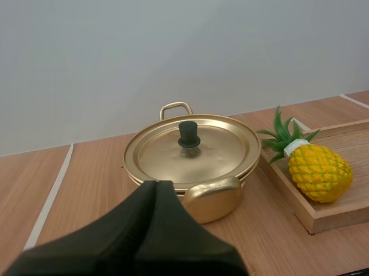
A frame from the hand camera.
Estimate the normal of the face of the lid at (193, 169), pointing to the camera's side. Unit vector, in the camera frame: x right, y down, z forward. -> [-0.13, -0.86, -0.49]
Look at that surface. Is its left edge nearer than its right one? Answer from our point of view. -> no
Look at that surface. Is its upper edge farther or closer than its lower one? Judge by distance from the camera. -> farther
